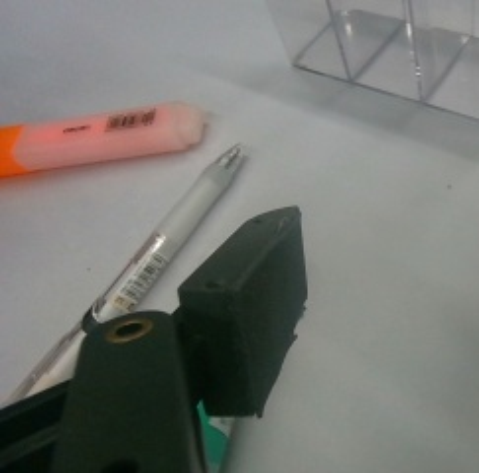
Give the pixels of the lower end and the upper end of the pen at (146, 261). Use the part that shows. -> (19, 407) and (243, 148)
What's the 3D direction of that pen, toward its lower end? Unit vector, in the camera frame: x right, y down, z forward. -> (-0.57, 0.79, -0.21)
